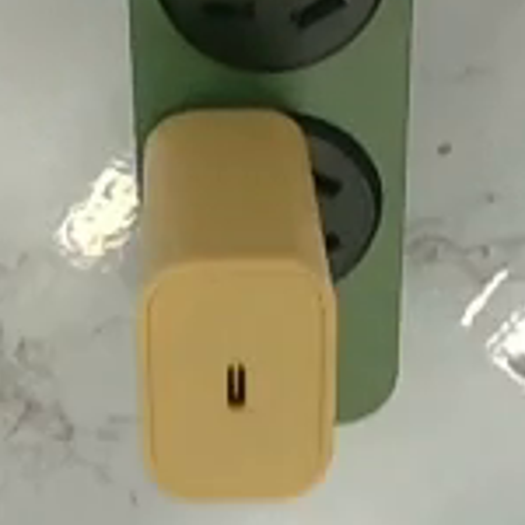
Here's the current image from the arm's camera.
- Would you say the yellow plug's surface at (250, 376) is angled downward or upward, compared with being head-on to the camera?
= down
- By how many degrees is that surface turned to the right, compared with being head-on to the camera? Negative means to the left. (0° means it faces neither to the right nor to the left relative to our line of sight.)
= 6
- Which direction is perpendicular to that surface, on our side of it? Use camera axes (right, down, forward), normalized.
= [0.08, 0.58, -0.81]
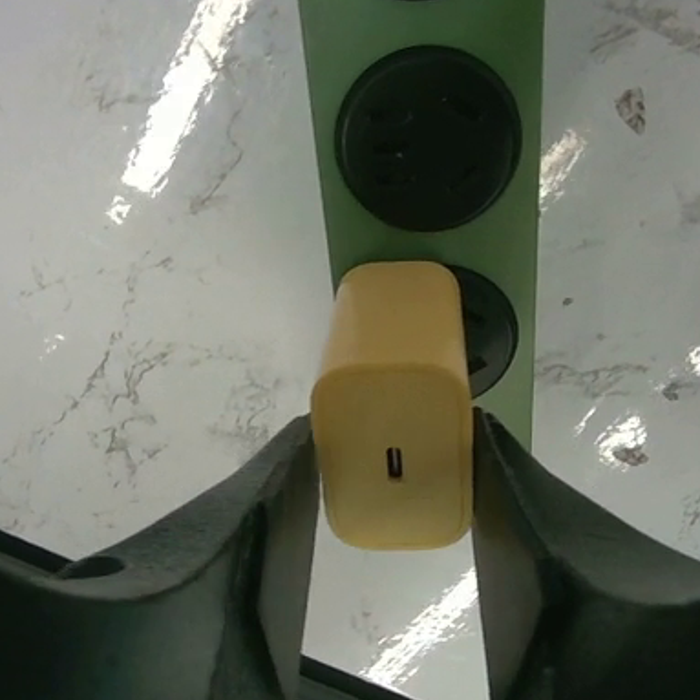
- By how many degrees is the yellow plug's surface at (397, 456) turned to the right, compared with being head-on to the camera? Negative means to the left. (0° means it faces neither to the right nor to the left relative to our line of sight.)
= -1
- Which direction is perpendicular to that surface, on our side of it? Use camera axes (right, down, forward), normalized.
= [-0.07, 0.49, -0.87]
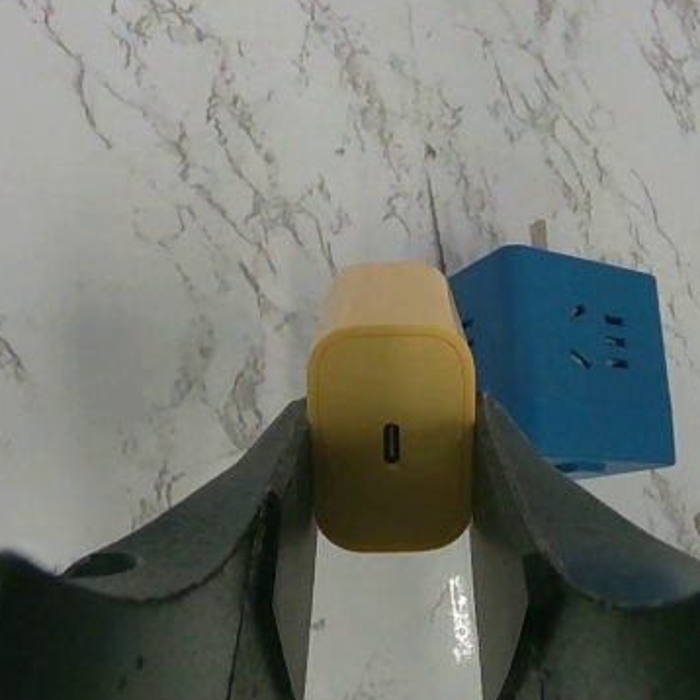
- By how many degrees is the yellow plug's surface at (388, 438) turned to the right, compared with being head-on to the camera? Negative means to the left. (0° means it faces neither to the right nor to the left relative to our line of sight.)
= -1
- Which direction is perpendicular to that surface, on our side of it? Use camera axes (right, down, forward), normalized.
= [-0.06, 0.32, -0.95]
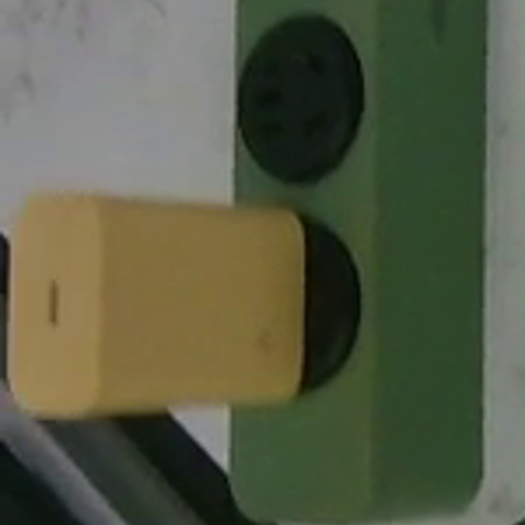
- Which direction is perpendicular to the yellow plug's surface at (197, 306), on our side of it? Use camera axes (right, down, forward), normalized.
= [0.59, -0.03, -0.81]
